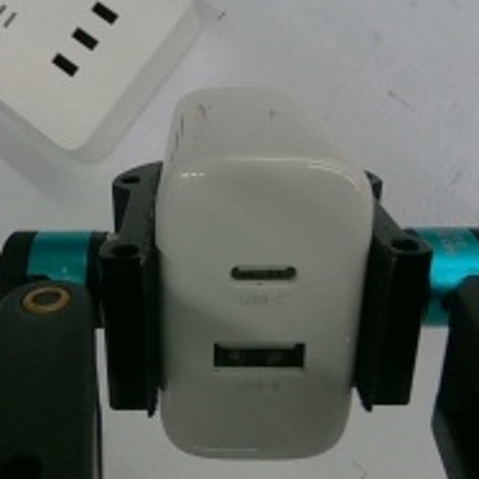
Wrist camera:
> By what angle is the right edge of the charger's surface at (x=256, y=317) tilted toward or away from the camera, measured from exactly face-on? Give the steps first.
Normal (right, down, forward): [0.08, 0.41, -0.91]
Result: 7° away
